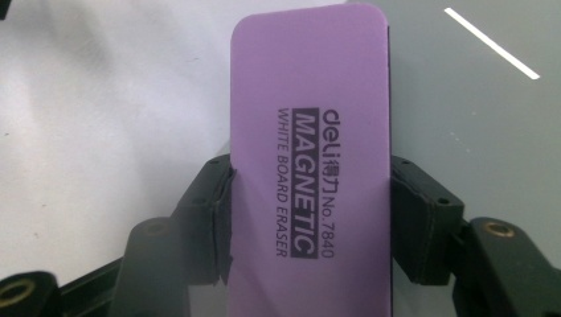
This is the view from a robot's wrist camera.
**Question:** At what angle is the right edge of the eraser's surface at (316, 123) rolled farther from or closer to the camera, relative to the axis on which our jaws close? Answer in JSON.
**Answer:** {"direction": "closer", "degrees": 10}

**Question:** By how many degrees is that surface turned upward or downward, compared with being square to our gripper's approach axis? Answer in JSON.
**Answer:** {"direction": "up", "degrees": 27}

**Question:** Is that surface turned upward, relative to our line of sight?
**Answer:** yes

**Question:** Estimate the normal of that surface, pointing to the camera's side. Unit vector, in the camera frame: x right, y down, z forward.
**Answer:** [-0.17, -0.15, -0.97]

